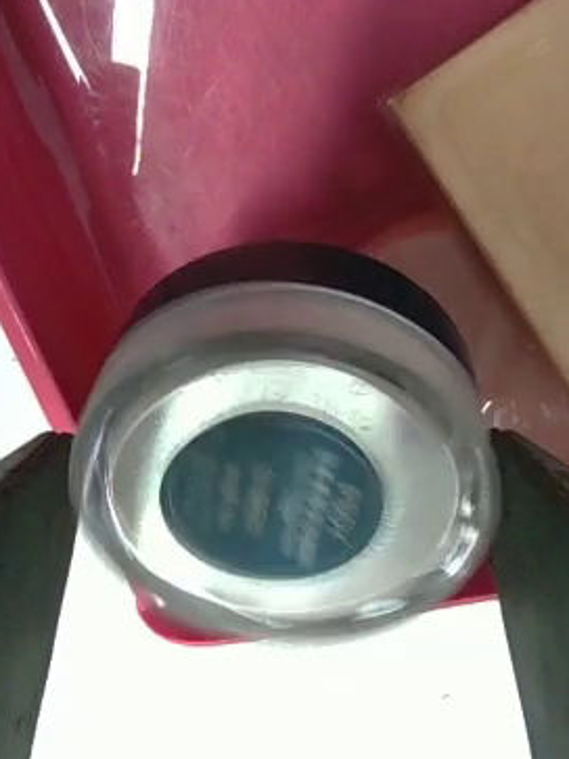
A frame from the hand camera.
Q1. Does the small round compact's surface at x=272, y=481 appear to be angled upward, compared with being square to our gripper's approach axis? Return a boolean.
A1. True

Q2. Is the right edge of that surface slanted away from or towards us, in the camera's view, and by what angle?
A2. Towards by 4°

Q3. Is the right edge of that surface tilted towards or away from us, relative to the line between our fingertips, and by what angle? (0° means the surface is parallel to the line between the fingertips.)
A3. Towards by 3°

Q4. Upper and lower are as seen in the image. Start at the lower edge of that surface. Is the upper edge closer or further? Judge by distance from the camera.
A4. Closer

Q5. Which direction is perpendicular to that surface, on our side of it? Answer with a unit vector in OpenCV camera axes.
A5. [-0.05, 0.46, -0.89]

